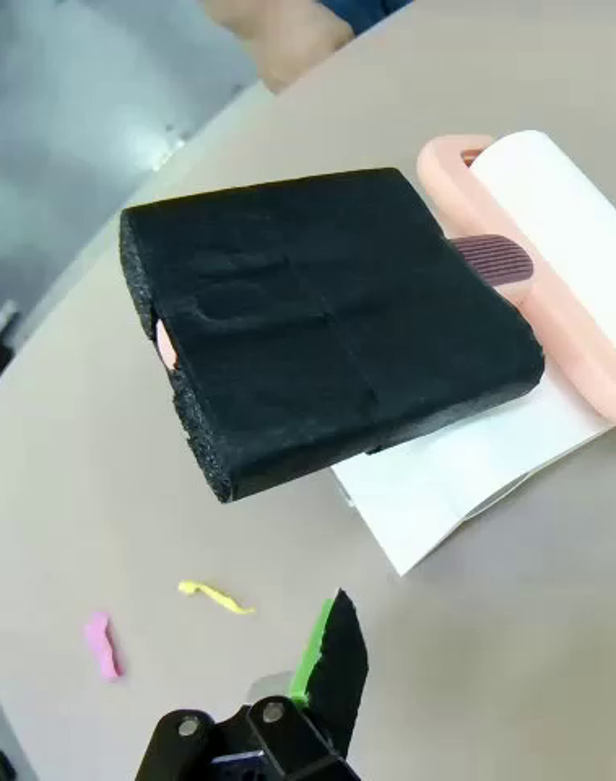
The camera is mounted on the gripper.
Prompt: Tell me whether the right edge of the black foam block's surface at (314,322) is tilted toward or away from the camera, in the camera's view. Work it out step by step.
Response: Normal (right, down, forward): (0.21, -0.50, -0.84)
Result: Away.

